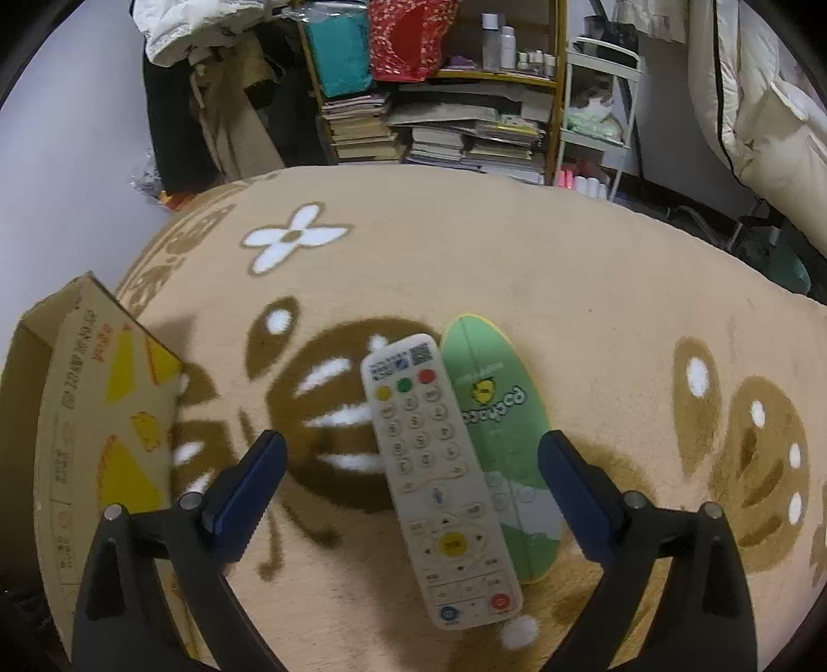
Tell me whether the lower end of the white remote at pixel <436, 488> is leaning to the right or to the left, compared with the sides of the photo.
to the right
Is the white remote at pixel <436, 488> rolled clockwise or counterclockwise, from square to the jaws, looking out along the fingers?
counterclockwise
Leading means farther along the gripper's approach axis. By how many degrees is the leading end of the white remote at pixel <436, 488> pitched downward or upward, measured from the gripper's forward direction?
upward by 45°
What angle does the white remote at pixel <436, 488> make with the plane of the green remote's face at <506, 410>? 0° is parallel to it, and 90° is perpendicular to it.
3°
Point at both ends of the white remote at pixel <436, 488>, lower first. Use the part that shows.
<481, 629> and <393, 341>
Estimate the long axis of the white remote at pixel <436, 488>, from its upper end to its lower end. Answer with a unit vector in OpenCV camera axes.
(0.27, 0.82, -0.51)
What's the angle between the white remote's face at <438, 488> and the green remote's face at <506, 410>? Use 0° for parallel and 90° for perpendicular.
4°
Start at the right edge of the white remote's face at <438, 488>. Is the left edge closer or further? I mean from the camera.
further
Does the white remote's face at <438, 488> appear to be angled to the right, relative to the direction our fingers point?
no
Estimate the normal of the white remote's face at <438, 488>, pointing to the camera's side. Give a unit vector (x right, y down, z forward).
(-0.33, -0.42, -0.85)
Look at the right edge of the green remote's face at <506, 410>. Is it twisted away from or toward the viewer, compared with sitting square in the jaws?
toward the viewer
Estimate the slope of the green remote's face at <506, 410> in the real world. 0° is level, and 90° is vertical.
18°
